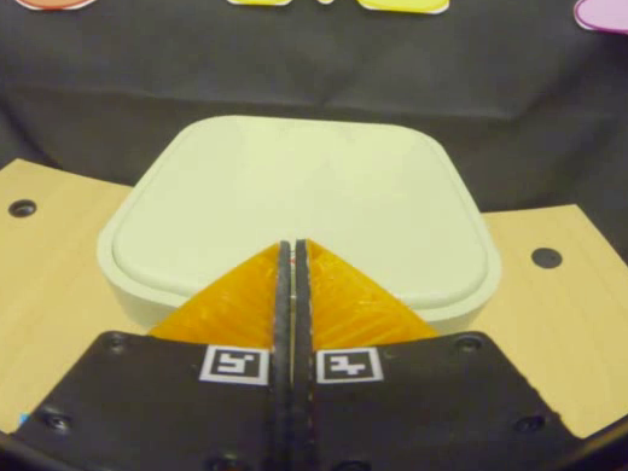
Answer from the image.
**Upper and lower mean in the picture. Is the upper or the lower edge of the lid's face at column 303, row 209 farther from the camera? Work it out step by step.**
Normal (right, down, forward): [0.07, -0.69, -0.72]
Result: Upper

